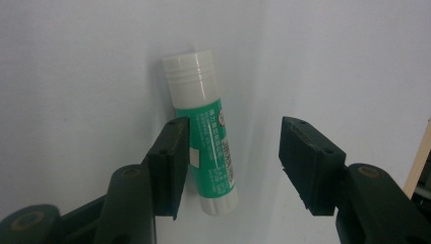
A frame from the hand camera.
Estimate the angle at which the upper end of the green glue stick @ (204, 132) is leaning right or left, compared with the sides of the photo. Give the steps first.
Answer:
Ends: upper (186, 53); lower (223, 214)
Result: Left by 13°
